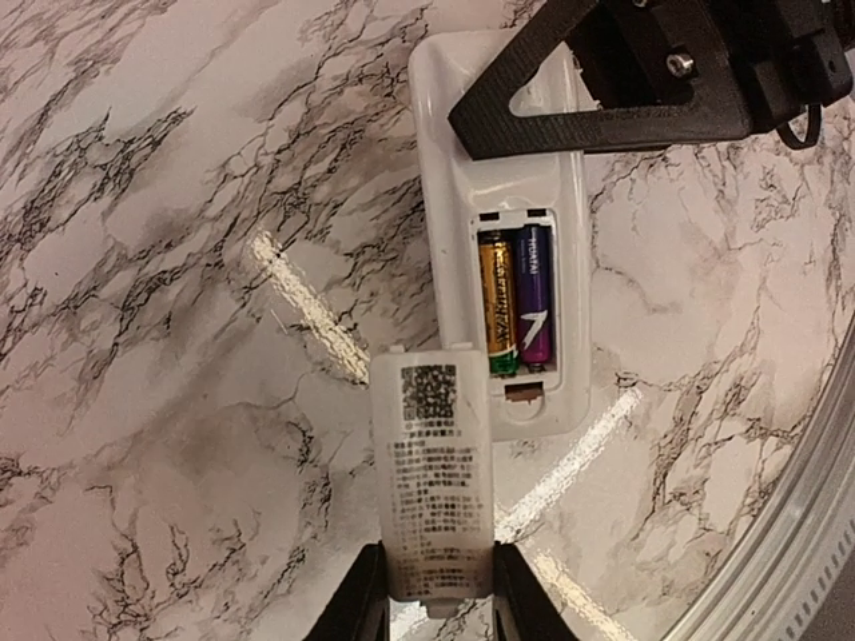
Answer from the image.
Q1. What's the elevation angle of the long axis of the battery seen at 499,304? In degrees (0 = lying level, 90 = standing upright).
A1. 25°

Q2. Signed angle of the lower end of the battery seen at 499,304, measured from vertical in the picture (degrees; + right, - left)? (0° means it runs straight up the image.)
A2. 4

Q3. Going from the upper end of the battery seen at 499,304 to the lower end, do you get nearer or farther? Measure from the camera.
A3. farther

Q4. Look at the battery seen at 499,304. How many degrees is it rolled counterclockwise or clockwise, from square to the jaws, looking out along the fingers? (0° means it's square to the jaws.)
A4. counterclockwise by 4°

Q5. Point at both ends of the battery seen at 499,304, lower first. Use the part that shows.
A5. 503,376 and 494,231

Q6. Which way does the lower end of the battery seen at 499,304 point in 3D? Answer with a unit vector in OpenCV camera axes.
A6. x=0.10, y=0.96, z=0.26

